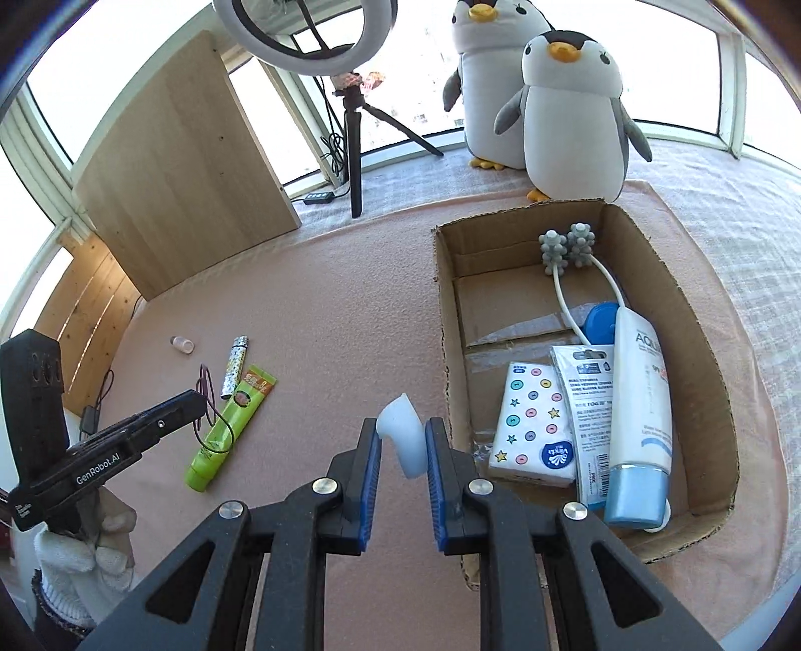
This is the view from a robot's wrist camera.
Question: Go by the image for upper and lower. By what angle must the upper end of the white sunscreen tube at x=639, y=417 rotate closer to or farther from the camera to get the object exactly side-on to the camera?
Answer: Turn it closer to the camera by 29°.

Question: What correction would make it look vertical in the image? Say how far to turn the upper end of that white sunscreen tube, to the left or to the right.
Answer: Turn it left by 2°.

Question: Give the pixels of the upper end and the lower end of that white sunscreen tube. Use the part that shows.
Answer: x=632, y=305 and x=626, y=528

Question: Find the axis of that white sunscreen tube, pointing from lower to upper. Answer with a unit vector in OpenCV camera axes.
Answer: (0.38, -0.75, 0.55)

